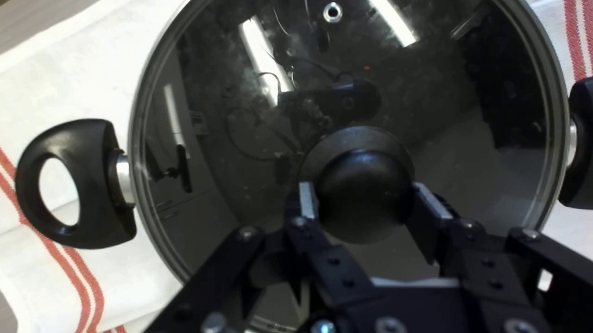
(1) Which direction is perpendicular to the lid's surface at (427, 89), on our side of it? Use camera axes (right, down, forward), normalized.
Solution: [0.08, 0.28, -0.96]
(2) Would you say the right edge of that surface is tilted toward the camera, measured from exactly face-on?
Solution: No.
